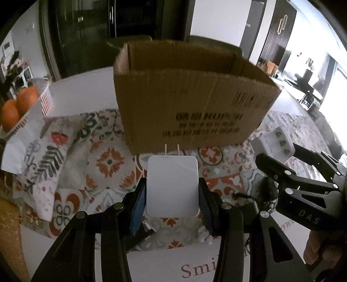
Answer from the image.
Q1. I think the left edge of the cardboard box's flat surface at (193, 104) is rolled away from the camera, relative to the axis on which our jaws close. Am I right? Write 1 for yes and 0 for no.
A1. 0

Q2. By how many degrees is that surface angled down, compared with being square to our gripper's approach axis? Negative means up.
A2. 44

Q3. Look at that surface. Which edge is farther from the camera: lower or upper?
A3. lower

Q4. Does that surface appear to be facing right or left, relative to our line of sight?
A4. right

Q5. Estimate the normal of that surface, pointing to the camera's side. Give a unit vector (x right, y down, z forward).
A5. [0.16, 0.82, -0.55]

